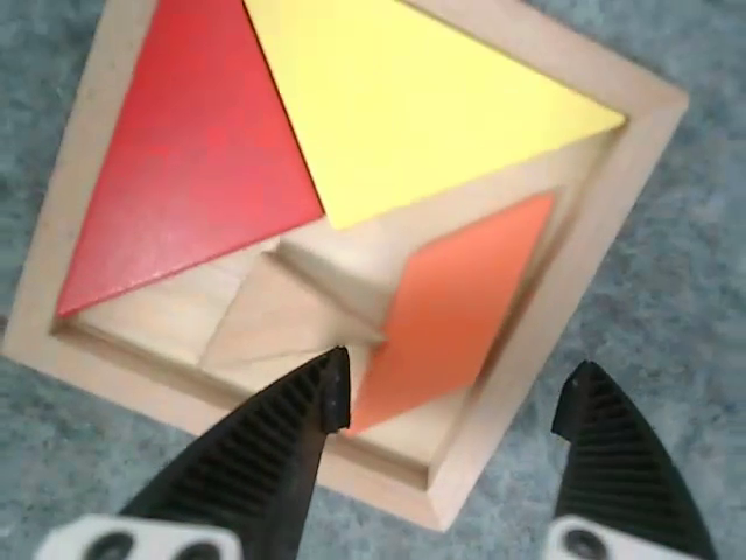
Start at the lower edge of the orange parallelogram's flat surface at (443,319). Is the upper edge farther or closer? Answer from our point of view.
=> closer
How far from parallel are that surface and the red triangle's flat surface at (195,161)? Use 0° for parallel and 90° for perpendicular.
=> 2°
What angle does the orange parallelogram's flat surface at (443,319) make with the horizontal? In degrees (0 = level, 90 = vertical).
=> 2°
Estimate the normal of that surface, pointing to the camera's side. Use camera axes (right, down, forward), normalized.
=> x=-0.02, y=0.25, z=-0.97
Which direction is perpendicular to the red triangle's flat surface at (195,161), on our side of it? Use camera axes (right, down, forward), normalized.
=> x=-0.02, y=0.22, z=-0.98
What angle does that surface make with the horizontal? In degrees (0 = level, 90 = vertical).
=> 1°
